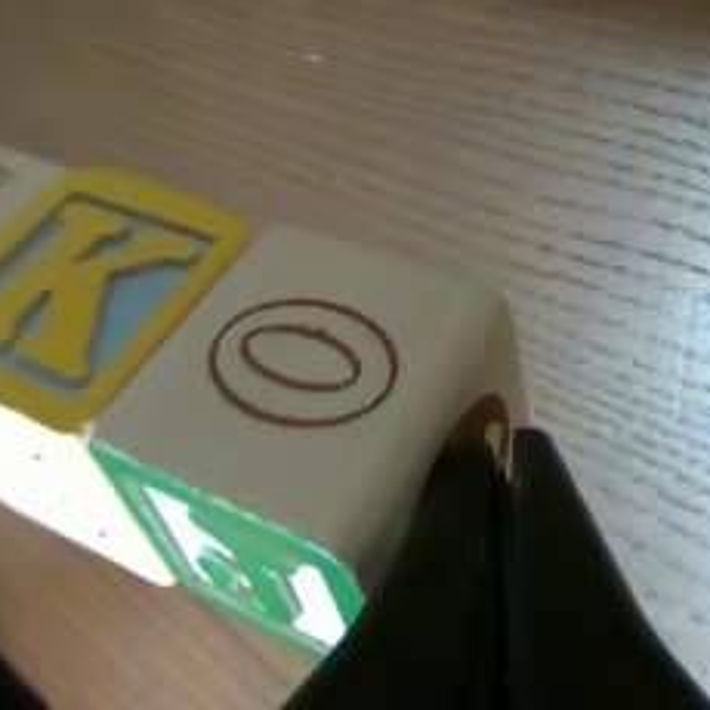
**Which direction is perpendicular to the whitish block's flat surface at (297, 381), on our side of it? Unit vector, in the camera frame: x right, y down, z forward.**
x=-0.20, y=-0.59, z=-0.78

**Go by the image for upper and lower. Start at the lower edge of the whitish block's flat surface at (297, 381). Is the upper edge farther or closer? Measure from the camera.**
Farther.

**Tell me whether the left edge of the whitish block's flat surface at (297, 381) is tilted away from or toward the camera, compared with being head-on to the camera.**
Away.

